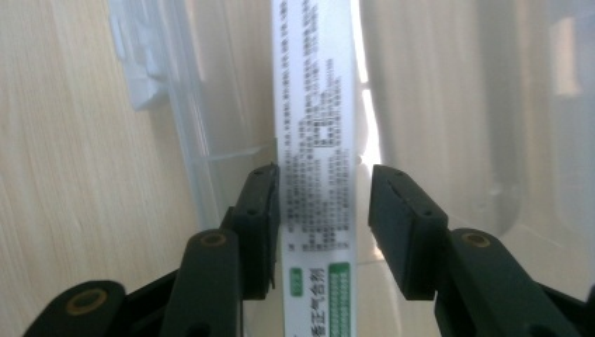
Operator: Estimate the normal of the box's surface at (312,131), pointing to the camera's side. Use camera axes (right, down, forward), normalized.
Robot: x=-0.01, y=0.16, z=-0.99
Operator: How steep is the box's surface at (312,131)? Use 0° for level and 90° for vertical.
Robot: 2°.
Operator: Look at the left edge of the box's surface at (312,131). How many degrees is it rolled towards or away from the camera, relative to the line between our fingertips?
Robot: Away by 1°.
